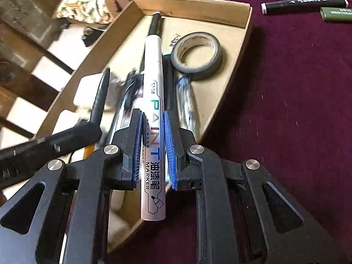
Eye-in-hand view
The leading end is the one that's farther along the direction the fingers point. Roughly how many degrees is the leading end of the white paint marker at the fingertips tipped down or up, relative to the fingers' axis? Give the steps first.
Ends: upper (152, 34); lower (154, 221)
Axis, lower to upper (right, down, forward): x=-0.06, y=-0.95, z=0.30
Fingers: x=-0.12, y=-0.56, z=0.82
Result: 39° up
